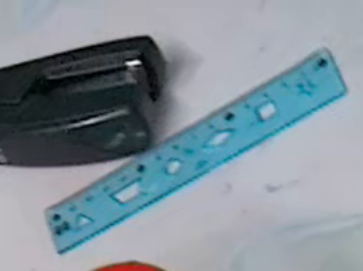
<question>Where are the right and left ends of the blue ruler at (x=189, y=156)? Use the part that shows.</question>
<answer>(x=342, y=68) and (x=50, y=236)</answer>
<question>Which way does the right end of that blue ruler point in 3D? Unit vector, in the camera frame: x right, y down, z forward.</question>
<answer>[0.92, -0.39, 0.08]</answer>
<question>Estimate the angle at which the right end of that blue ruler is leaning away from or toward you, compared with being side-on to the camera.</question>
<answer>5 deg away</answer>
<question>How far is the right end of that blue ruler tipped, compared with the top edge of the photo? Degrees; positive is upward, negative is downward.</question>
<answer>30</answer>
